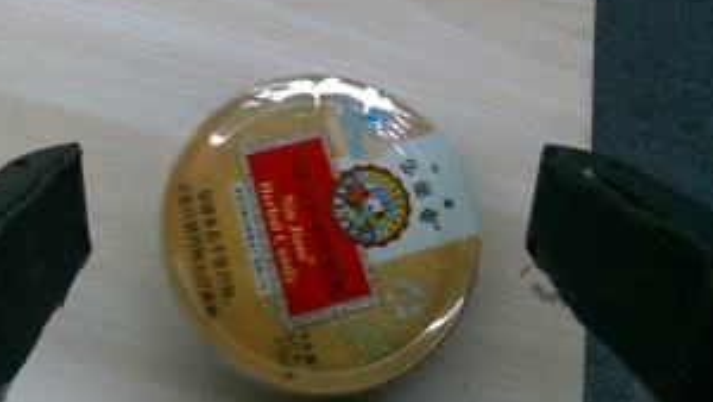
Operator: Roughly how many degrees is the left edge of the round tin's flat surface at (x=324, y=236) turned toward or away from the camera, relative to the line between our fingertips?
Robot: 1° toward the camera
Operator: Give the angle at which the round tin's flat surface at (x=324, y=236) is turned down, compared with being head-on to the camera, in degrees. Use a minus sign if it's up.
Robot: -9
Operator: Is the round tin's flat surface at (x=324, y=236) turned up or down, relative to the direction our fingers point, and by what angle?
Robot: 38° up
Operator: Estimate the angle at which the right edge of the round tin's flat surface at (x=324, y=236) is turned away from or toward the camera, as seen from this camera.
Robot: 8° away from the camera
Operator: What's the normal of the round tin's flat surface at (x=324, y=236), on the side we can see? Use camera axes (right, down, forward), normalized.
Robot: x=0.19, y=-0.22, z=-0.96
